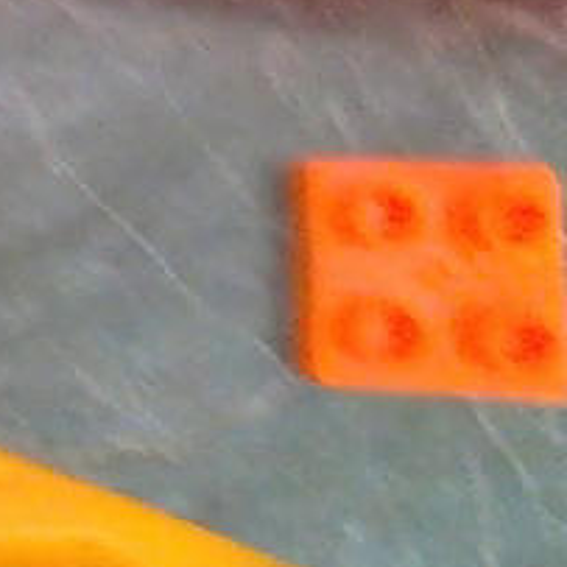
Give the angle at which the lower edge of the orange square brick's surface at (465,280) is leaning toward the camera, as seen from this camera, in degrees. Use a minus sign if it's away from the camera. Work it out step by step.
Normal (right, down, forward): x=0.25, y=0.07, z=-0.96
Result: -3
